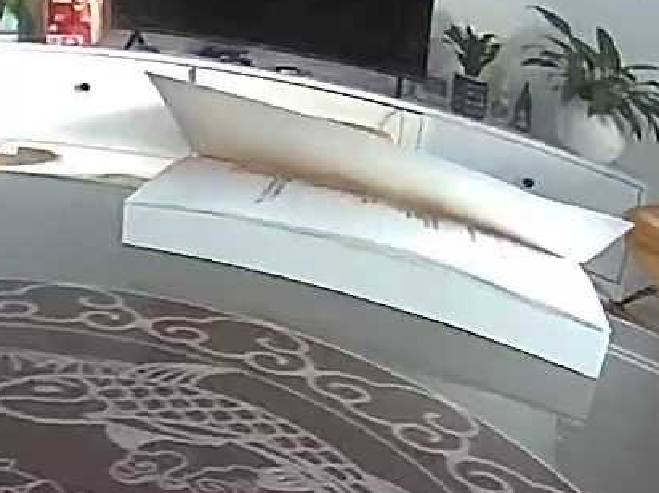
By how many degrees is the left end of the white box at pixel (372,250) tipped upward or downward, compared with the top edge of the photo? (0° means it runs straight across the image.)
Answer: 16 degrees up
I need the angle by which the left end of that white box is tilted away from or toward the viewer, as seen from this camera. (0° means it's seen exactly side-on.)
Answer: 5 degrees away
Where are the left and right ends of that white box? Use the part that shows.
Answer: (126,194) and (610,335)
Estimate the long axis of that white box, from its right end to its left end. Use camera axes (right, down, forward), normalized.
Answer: (-0.97, -0.22, 0.11)
